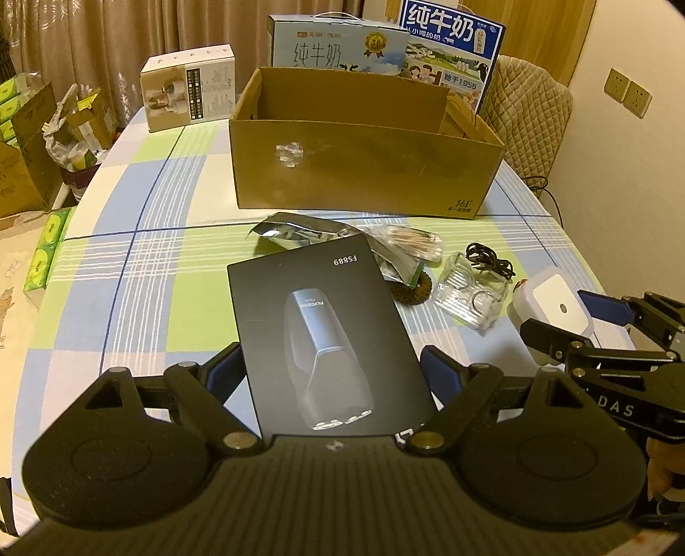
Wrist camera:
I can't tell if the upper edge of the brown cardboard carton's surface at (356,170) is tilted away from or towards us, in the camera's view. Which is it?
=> Towards
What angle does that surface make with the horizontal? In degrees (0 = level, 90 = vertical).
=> 89 deg
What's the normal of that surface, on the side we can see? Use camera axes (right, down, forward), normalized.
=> x=0.08, y=0.81, z=-0.58
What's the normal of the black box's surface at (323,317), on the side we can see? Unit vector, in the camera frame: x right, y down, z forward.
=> x=0.05, y=-0.49, z=-0.87
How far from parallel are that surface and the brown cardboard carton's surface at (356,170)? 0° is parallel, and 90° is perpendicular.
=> 83 deg
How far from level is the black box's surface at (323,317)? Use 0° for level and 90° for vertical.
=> 9 deg
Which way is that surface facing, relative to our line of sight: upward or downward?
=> Up
